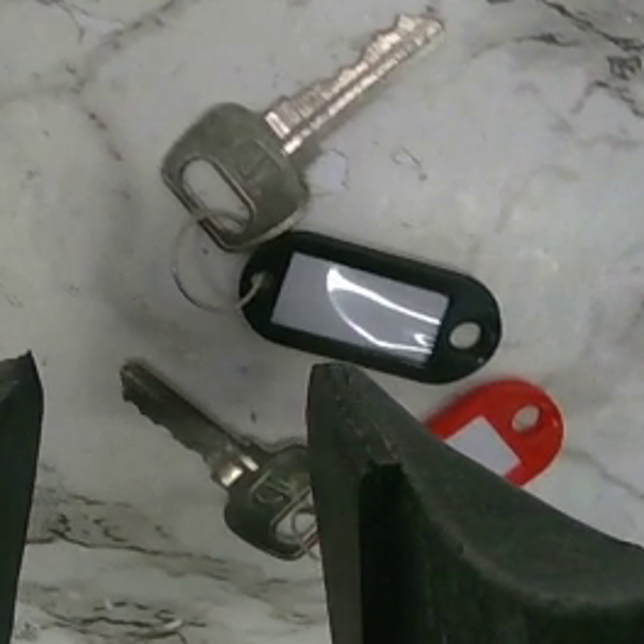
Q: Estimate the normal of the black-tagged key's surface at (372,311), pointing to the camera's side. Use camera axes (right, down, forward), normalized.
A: [0.07, 0.38, -0.92]
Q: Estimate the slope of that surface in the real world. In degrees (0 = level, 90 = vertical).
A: 1°.
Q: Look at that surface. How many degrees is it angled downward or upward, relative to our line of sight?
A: 22° down.
